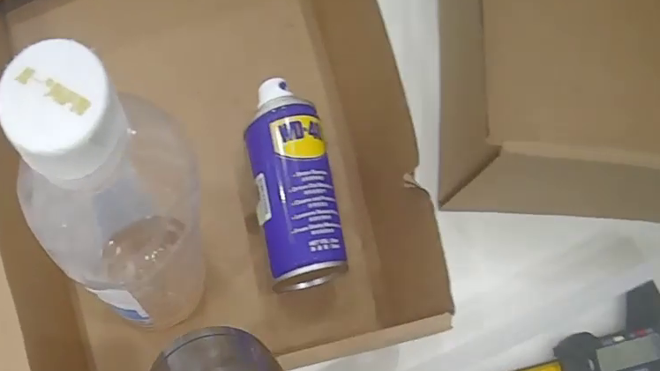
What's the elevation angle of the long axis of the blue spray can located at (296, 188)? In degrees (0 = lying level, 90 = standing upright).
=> 0 degrees
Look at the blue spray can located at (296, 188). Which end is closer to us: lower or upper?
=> lower
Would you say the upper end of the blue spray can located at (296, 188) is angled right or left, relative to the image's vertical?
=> left
